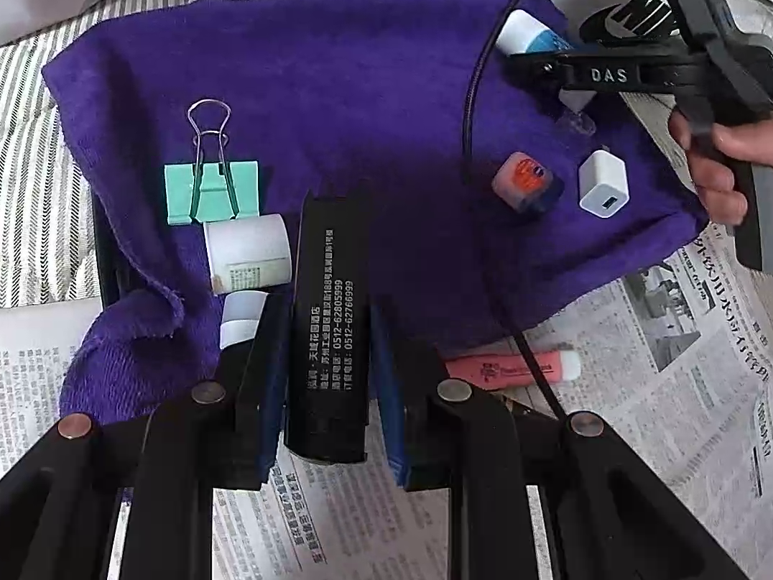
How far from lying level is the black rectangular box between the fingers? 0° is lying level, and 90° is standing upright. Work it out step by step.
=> Ends: upper <337, 193>; lower <326, 464>
Axis, lower to upper (right, down, forward): x=-0.01, y=-0.95, z=0.31
Up: x=0.29, y=-0.34, z=-0.89
Result: 3 degrees
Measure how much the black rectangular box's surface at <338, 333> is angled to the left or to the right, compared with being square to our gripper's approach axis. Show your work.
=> Normal (right, down, forward): x=0.21, y=-0.30, z=-0.93
Fingers: x=-0.13, y=-0.46, z=0.88
Result: Right by 6 degrees
